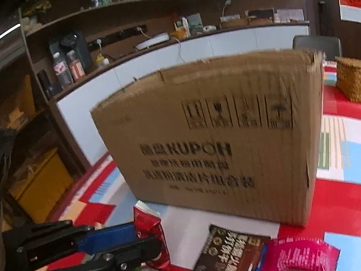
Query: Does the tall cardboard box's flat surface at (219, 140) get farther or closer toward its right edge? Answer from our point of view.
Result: Closer
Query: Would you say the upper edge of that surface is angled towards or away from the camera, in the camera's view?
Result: Towards the camera
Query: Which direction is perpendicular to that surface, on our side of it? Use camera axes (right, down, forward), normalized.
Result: x=-0.52, y=0.51, z=-0.68
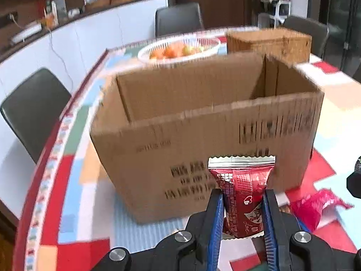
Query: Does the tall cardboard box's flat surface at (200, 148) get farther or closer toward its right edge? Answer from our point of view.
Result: Farther
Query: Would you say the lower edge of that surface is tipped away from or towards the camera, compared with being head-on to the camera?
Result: Away from the camera
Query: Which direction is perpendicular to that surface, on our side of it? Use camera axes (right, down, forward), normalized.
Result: x=0.07, y=0.60, z=-0.80
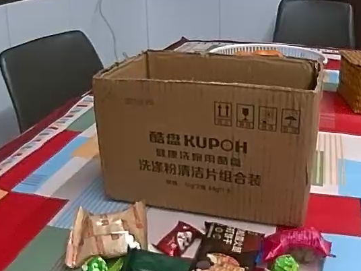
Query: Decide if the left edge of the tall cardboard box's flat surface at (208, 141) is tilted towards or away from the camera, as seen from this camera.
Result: Away from the camera
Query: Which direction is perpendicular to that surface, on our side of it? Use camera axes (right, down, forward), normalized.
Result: x=-0.35, y=0.38, z=-0.85
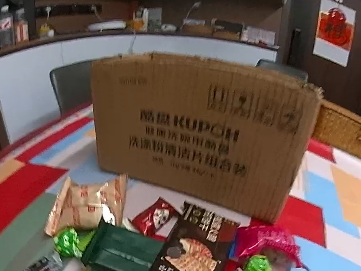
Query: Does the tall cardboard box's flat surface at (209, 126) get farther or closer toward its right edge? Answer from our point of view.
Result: Closer
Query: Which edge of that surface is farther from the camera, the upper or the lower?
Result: The lower edge
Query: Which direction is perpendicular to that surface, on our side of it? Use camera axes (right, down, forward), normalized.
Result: x=-0.40, y=0.33, z=-0.85
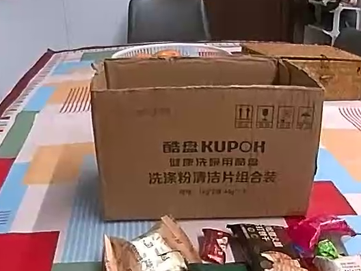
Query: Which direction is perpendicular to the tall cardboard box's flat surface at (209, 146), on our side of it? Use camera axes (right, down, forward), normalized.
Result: x=0.06, y=0.39, z=-0.92
